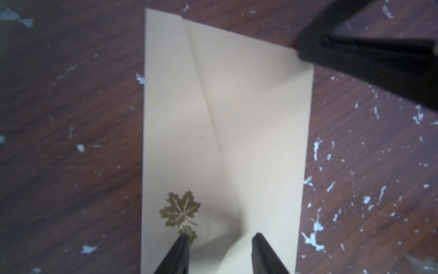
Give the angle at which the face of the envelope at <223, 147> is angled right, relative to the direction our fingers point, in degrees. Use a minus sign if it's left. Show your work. Normal (right, down, forward): (0.23, 0.04, -0.97)
Fingers: (0.00, -0.42, 0.91)
Result: 14
